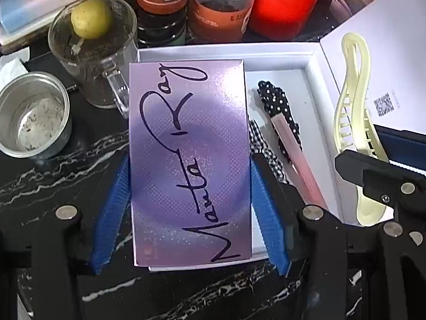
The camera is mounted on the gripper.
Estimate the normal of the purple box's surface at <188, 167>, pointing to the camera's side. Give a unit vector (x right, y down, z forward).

[0.14, 0.02, -0.99]

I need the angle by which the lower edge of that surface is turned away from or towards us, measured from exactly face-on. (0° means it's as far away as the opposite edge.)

Away by 3 degrees

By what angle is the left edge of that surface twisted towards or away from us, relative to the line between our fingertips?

Towards by 2 degrees

